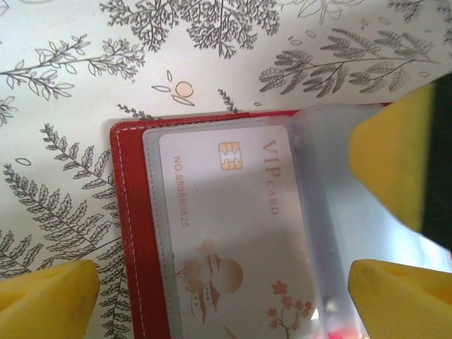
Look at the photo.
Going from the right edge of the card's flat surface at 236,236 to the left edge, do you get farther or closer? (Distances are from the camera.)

closer

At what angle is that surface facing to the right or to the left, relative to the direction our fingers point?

16 degrees right

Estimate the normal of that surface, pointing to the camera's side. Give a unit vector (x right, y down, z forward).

[0.21, -0.16, -0.96]

